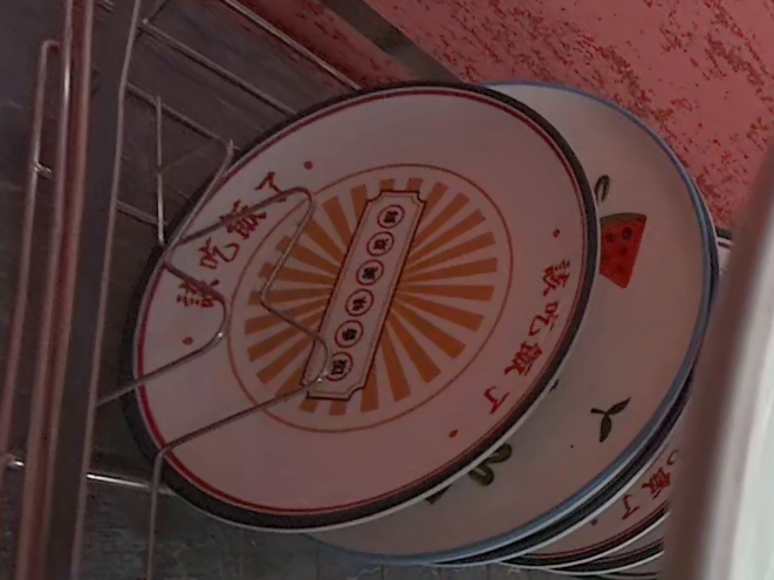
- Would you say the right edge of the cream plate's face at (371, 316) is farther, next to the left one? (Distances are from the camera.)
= Nope.
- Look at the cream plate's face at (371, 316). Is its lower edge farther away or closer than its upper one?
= Closer.
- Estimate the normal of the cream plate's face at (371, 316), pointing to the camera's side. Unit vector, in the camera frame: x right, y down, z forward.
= (-0.45, -0.52, -0.72)
